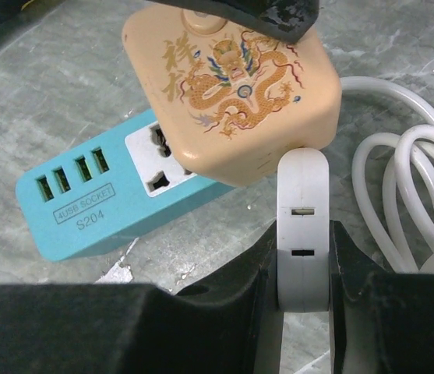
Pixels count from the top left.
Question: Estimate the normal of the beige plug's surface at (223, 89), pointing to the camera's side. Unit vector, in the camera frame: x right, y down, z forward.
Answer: [-0.31, -0.06, -0.95]

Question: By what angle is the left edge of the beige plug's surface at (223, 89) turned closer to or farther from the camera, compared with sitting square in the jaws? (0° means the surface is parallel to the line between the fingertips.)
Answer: 0°

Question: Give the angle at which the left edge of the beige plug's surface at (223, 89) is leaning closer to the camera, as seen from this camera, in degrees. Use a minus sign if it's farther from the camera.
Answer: -17

